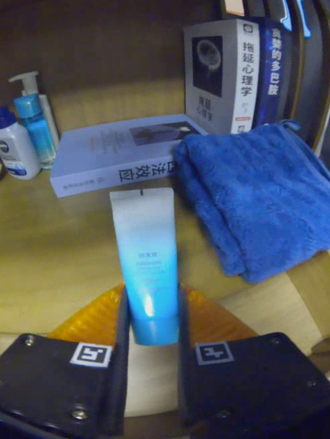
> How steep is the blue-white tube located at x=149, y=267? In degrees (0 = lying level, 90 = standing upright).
38°
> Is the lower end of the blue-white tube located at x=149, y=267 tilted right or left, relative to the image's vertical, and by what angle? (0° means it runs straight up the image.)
right by 7°
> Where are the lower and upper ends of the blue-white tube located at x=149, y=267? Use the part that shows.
x=158, y=345 and x=140, y=189
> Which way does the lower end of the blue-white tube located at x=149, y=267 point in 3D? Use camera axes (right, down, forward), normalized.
x=0.09, y=1.00, z=0.00
